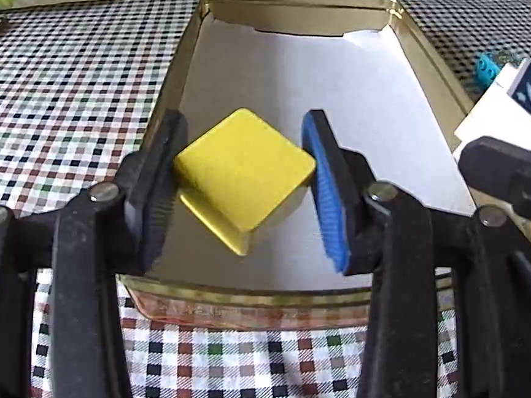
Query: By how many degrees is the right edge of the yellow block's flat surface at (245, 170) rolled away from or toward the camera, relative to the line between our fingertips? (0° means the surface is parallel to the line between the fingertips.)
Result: 2° toward
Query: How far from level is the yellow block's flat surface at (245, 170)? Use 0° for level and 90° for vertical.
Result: 15°
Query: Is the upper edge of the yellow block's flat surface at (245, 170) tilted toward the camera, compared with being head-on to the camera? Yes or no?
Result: No
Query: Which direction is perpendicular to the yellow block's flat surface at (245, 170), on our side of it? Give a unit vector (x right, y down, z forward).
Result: (0.03, -0.37, -0.93)
